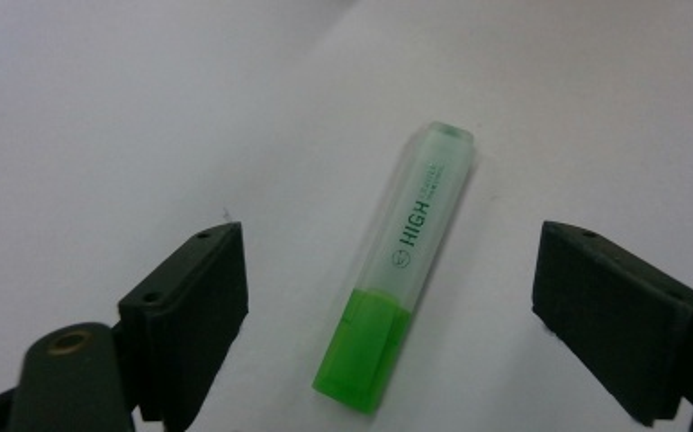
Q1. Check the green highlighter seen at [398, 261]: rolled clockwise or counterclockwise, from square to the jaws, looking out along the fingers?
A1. CW

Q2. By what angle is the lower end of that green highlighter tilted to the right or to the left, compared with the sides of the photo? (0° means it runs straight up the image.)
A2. 21° left

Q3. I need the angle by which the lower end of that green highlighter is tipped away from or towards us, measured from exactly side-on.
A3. 14° towards

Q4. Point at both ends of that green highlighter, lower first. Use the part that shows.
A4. [343, 402] and [451, 126]

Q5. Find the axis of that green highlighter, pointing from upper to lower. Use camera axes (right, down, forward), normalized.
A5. (-0.39, 0.88, -0.26)

